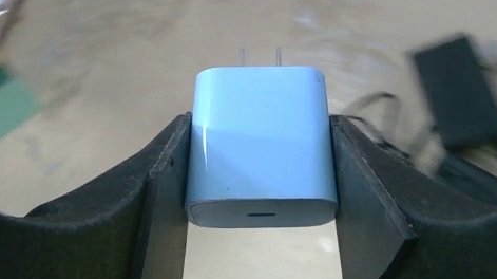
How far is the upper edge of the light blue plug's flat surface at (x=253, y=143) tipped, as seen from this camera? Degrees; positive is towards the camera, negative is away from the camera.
-27

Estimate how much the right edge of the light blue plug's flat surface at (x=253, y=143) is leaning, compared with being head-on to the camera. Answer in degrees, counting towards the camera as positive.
3

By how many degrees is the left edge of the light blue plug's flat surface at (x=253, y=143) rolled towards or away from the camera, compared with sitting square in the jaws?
away by 2°

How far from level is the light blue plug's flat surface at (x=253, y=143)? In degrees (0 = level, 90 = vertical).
23°

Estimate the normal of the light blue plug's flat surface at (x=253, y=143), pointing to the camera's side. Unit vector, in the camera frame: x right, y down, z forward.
[-0.06, -0.46, -0.89]

